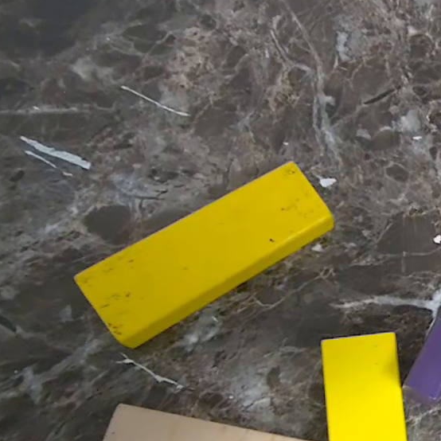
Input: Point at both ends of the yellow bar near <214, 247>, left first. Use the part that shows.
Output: <98, 318> and <314, 186>
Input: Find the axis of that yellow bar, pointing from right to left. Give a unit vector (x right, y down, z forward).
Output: [-0.83, 0.55, -0.05]
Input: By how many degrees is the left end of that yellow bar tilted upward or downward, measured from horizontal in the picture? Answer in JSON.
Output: {"direction": "down", "degrees": 31}
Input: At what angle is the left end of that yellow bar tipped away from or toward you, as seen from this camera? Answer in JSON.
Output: {"direction": "toward", "degrees": 1}
